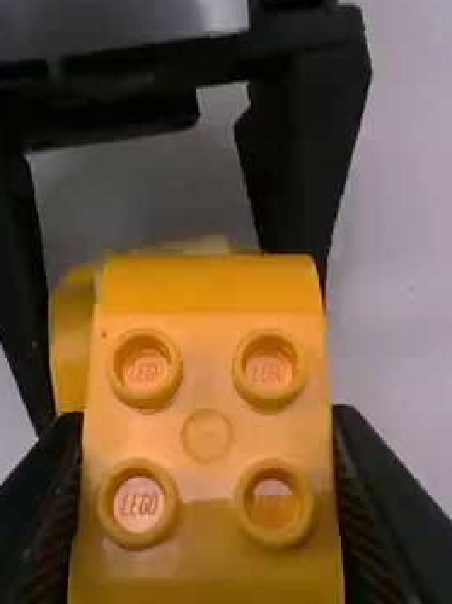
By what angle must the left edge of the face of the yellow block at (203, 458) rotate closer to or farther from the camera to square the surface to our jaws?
turn it farther from the camera by 1 deg
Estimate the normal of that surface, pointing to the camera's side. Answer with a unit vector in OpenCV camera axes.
(0.02, -0.32, -0.95)
